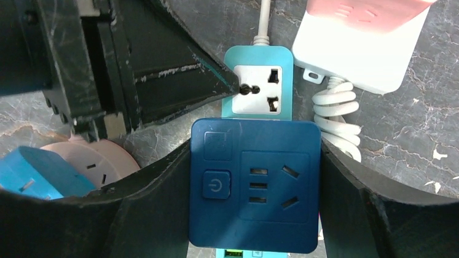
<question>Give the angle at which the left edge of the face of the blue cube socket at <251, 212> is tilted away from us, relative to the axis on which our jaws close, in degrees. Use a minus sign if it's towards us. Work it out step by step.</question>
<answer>Normal (right, down, forward): (-0.16, -0.03, -0.99)
Line between the fingertips: (0.99, 0.00, -0.11)
Result: 3</answer>
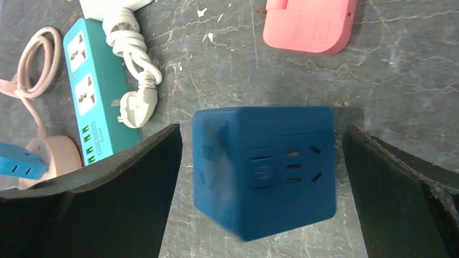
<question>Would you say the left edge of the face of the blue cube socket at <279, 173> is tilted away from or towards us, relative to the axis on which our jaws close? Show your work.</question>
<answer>Normal (right, down, forward): (0.38, 0.01, -0.92)
Line between the fingertips: (0.99, 0.01, -0.12)
Result: towards</answer>
